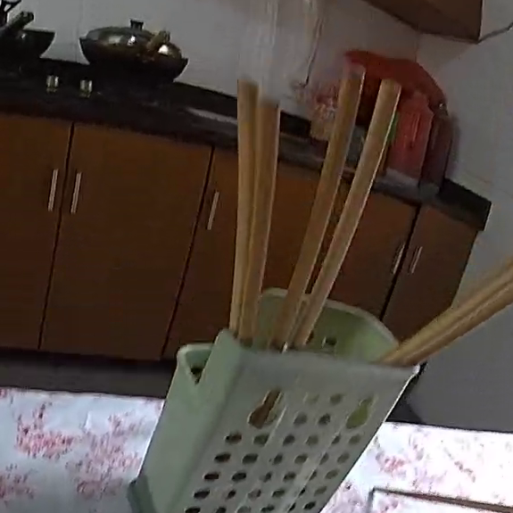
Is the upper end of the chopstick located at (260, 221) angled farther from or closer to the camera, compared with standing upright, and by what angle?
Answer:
Closer to the camera by 27°.
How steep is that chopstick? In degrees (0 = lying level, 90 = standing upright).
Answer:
62°.
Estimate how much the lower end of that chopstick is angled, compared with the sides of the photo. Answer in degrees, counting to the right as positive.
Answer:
-5
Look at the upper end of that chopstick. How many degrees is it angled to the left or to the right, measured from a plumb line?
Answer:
To the left by 10°.
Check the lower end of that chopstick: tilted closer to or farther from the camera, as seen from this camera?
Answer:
Farther from the camera.
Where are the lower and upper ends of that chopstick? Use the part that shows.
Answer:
(244, 343) and (265, 98)
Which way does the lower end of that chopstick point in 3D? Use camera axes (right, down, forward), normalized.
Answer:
[-0.11, 0.75, 0.66]
